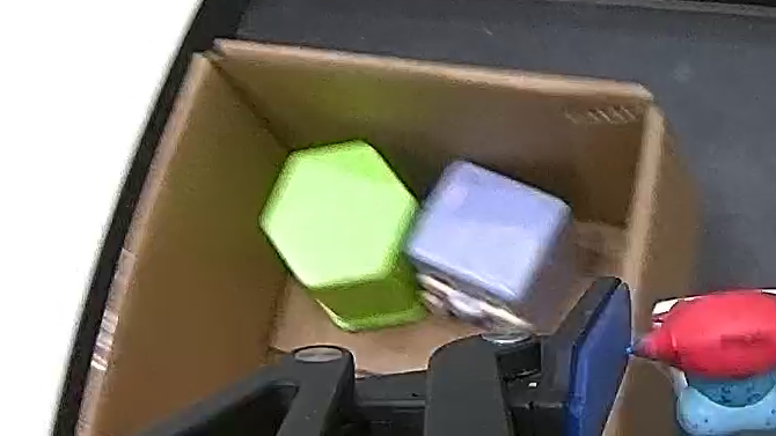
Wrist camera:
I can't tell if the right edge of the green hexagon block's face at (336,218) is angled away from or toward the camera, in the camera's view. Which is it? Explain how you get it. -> Normal (right, down, forward): [-0.25, -0.32, -0.91]
Result: toward the camera
